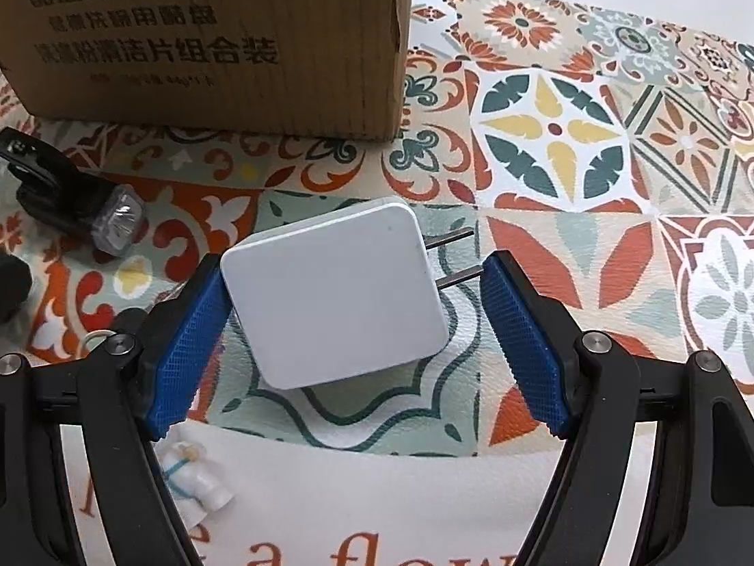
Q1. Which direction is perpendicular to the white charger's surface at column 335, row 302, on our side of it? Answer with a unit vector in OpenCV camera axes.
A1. (0.03, 0.30, -0.95)

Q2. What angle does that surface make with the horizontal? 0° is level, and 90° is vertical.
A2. 40°

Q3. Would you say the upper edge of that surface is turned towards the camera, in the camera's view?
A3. Yes

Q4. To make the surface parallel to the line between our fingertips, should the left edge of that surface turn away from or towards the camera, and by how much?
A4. Turn it towards the camera by 1°

